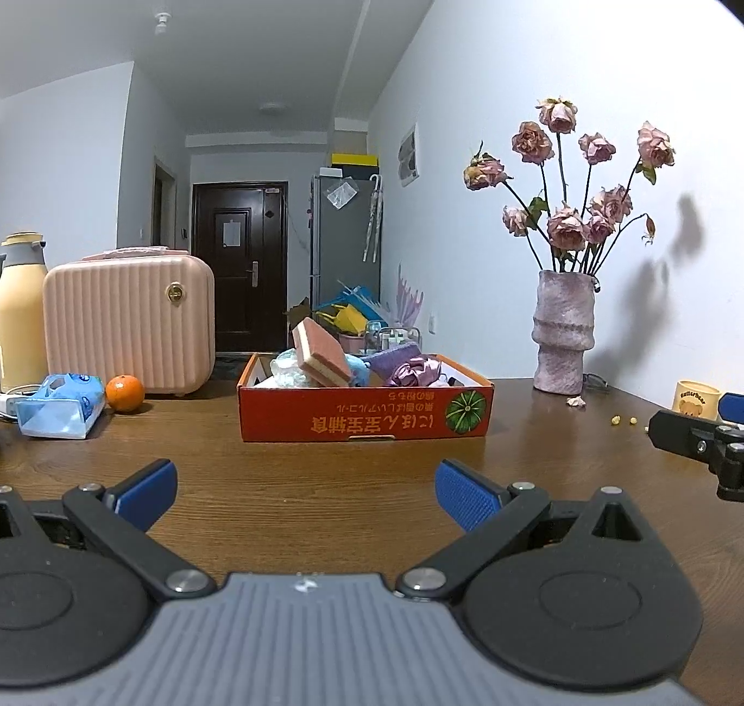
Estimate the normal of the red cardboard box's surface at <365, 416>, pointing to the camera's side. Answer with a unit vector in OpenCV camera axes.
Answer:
(0.19, 0.23, -0.95)
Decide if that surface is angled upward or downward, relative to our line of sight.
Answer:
down
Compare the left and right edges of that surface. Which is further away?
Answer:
right
